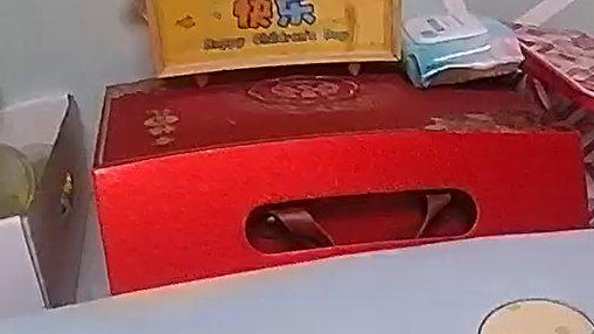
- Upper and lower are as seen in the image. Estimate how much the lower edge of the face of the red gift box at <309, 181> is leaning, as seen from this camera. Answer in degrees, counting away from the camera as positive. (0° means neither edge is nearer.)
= -2
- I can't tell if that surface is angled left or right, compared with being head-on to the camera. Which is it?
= Right
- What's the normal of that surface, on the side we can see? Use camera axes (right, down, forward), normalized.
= [0.17, -0.06, -0.98]
